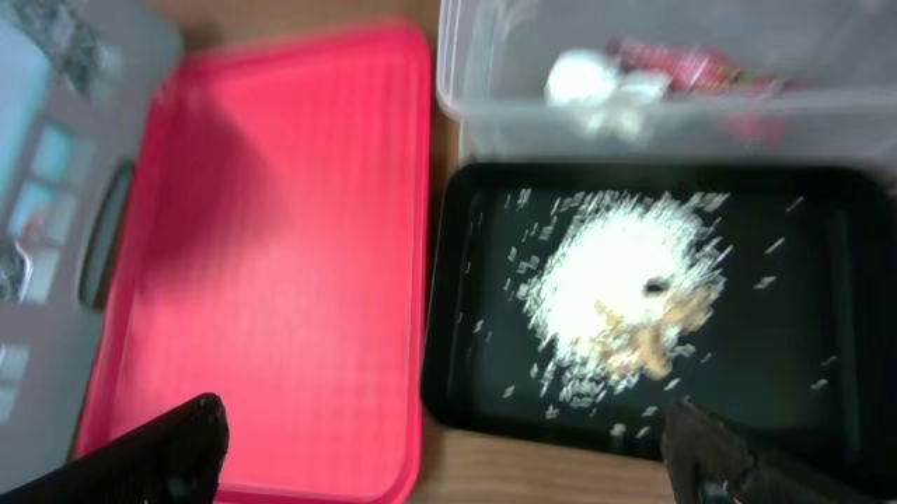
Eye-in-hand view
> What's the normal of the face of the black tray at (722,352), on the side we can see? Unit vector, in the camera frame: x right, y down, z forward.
(-0.24, -0.24, -0.94)
